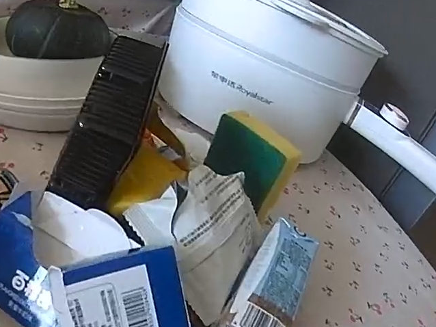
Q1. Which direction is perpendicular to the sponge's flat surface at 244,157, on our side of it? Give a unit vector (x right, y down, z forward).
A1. [-0.57, 0.13, -0.81]

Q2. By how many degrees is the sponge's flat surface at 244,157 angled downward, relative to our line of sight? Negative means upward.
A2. 7

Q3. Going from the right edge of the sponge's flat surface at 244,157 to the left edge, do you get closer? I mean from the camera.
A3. No

